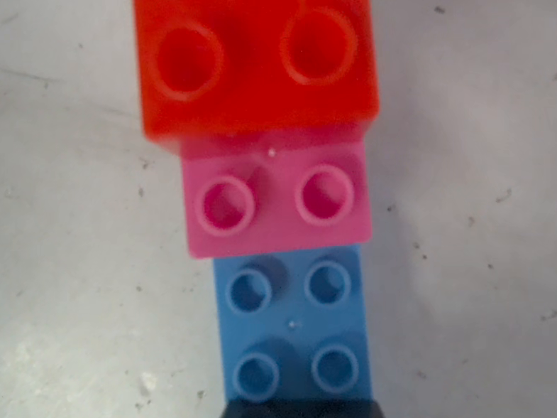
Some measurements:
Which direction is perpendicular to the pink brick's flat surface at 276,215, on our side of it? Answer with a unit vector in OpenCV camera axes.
x=-0.07, y=0.03, z=-1.00
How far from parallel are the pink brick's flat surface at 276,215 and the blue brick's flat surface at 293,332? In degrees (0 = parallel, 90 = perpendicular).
4 deg
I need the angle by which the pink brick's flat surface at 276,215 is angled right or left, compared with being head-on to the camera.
4 deg left
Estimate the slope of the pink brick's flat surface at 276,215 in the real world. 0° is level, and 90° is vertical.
2 deg
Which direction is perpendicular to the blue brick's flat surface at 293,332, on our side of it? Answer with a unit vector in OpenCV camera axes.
x=-0.06, y=-0.03, z=-1.00
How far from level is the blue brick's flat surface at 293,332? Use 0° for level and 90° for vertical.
3 deg
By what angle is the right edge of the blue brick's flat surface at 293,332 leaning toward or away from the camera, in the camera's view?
2 deg toward
